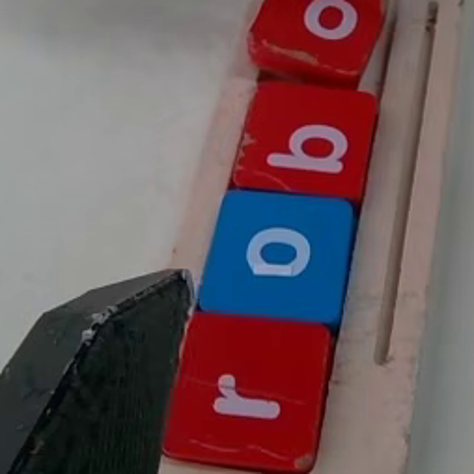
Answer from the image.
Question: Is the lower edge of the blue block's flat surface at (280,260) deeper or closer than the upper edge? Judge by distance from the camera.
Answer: Closer.

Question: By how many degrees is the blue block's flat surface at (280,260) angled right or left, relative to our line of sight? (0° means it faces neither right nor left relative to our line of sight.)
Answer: Left by 6°.

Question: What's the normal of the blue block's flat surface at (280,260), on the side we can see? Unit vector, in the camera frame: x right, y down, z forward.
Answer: x=-0.14, y=-0.45, z=-0.88

